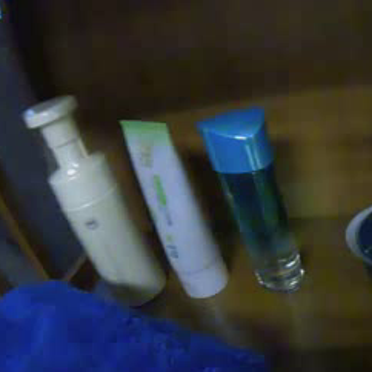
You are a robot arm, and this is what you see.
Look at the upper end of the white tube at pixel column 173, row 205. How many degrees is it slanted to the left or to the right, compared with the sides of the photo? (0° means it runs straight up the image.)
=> 21° to the left.
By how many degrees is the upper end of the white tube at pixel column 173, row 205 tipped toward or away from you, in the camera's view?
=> 22° toward me.
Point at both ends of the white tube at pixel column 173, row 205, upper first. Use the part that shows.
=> column 140, row 114 and column 211, row 295
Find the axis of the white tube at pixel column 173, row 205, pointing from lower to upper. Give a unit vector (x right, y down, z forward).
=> x=-0.30, y=-0.89, z=-0.33
